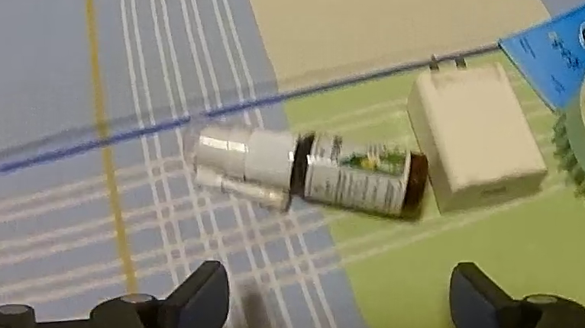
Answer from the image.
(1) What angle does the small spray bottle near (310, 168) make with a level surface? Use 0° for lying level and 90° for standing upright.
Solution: 6 deg
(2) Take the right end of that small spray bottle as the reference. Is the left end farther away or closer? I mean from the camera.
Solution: farther away
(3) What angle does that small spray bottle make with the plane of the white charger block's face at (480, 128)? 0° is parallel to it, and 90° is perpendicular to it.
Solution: 4 deg
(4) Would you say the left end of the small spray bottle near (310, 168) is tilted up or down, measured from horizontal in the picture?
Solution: up
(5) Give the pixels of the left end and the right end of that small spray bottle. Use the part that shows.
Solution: (196, 143) and (424, 192)
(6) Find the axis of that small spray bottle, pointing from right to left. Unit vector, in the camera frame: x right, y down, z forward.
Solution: (-0.96, -0.21, 0.19)
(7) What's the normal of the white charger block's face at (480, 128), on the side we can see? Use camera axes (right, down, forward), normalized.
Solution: (-0.01, -0.46, -0.89)
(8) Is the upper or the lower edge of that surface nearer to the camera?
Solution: lower
